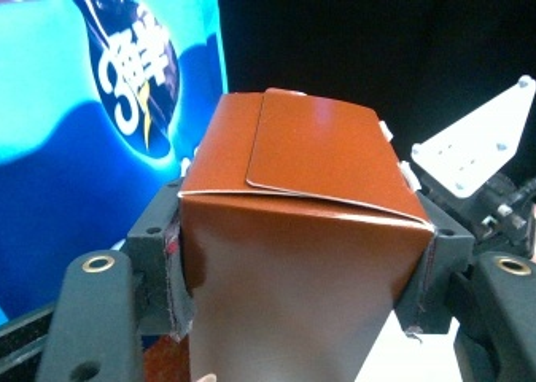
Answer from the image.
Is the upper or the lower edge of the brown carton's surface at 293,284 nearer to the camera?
upper
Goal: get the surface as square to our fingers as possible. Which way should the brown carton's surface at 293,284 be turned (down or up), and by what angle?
turn it up by 14 deg
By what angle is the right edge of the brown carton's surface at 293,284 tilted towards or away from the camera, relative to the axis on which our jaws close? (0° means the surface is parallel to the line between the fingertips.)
towards by 3 deg
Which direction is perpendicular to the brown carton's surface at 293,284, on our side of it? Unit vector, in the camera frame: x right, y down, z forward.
[-0.02, 0.51, -0.86]
